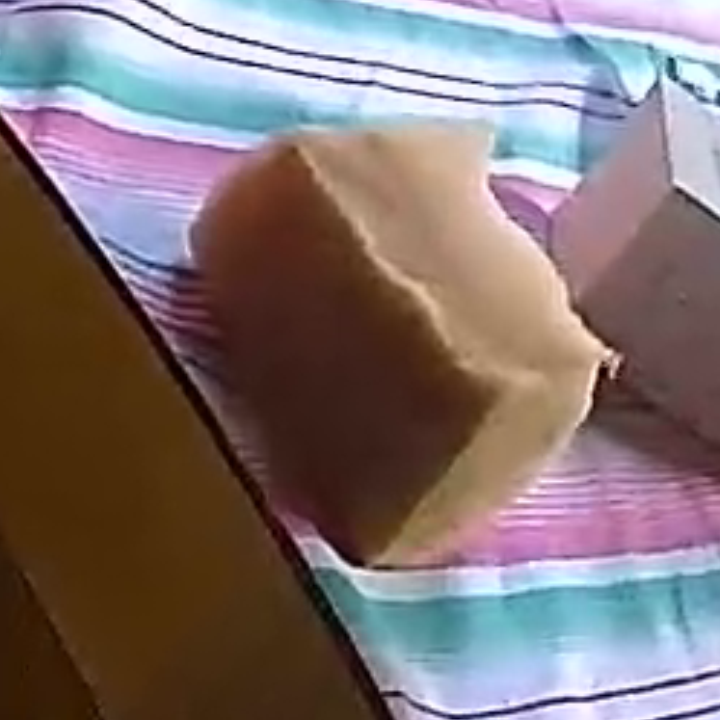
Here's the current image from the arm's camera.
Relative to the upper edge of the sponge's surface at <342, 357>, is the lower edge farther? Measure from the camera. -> yes
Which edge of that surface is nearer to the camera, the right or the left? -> right
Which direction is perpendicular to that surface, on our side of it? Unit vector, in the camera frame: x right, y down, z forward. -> x=-0.64, y=0.14, z=-0.76
